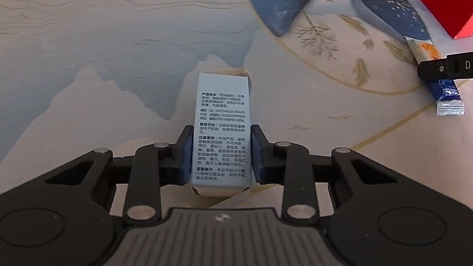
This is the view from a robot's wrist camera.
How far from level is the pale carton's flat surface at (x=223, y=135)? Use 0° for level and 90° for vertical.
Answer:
2°
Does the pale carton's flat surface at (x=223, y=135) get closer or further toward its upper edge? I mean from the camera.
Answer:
further
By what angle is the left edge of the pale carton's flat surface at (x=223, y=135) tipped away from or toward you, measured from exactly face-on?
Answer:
toward me by 5°
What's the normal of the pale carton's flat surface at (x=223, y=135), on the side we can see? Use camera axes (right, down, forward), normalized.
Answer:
x=0.12, y=-0.40, z=-0.91
